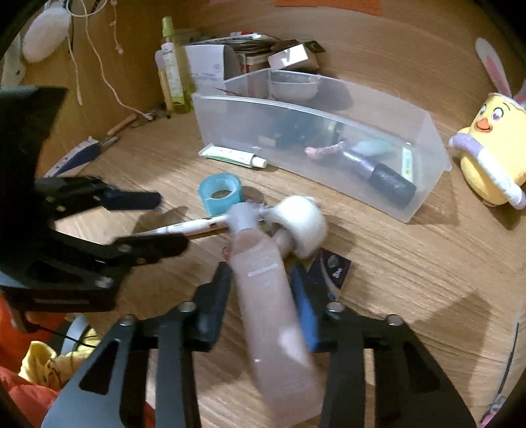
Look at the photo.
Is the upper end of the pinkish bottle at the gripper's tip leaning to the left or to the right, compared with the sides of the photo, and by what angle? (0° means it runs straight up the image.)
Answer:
16 degrees to the left
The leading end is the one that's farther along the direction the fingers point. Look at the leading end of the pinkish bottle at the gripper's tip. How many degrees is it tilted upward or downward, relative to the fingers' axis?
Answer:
35 degrees upward
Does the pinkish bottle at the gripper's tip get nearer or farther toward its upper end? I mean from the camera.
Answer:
farther
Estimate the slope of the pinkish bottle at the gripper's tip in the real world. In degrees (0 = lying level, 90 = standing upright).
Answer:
0 degrees
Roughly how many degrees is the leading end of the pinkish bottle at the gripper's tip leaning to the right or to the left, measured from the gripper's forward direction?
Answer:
17 degrees to the left
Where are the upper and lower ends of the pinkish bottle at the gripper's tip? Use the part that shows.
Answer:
(238, 204) and (302, 422)
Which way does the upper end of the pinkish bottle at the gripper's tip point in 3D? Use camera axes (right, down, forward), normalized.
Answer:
x=-0.26, y=-0.72, z=0.64
